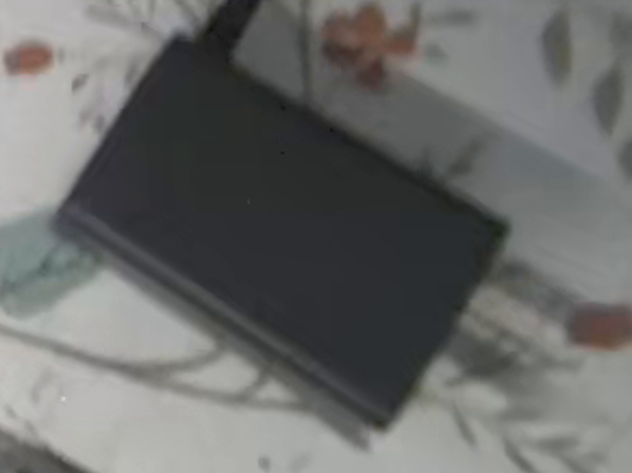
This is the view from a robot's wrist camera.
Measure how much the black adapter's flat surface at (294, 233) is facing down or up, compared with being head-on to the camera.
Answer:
Up by 6°
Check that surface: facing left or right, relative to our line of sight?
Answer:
Right
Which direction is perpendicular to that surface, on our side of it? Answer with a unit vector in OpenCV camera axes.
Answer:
(0.20, -0.10, -0.97)
